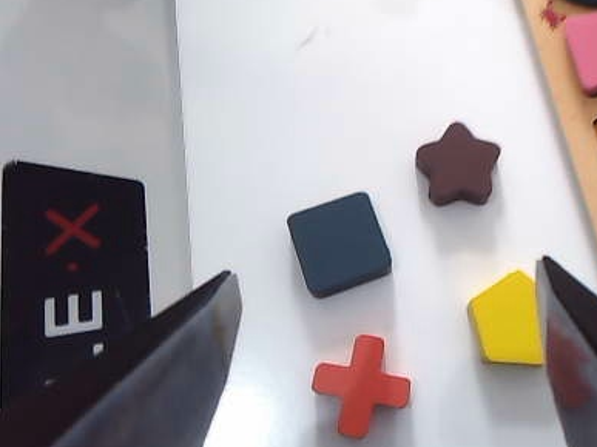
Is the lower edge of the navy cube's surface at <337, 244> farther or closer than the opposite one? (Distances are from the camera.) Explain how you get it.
Normal (right, down, forward): [-0.14, -0.27, -0.95]
Result: closer
